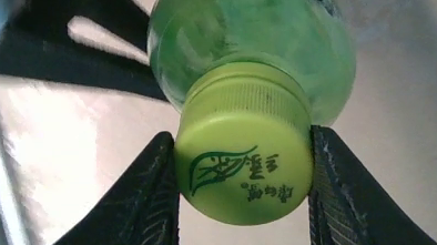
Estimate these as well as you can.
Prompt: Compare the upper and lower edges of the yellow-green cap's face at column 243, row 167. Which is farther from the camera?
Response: lower

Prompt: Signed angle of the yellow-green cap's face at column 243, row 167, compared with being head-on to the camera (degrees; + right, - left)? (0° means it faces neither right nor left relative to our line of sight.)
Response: -3

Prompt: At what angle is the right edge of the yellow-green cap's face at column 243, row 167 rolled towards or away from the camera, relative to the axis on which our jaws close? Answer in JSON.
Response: {"direction": "towards", "degrees": 2}

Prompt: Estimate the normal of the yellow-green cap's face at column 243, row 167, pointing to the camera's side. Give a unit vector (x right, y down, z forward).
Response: [-0.09, 0.51, -0.85]

